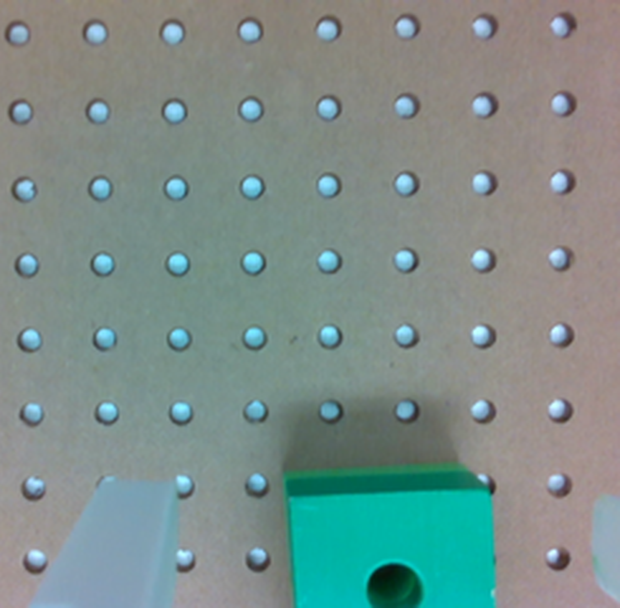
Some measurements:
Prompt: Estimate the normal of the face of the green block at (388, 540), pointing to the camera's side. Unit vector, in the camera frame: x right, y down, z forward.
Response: (0.10, 0.04, -0.99)

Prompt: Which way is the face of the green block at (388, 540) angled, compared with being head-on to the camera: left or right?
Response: right

